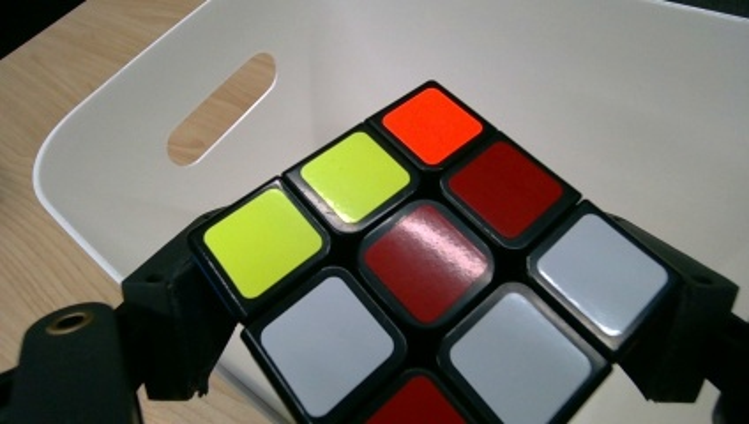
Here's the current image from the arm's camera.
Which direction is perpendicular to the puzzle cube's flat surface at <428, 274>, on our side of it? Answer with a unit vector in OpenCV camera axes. [0.00, -0.45, -0.89]
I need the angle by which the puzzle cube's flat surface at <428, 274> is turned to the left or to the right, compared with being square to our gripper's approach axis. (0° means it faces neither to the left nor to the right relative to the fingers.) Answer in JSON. {"direction": "left", "degrees": 1}
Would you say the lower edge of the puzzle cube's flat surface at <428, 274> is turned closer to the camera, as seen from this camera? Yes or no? Yes.
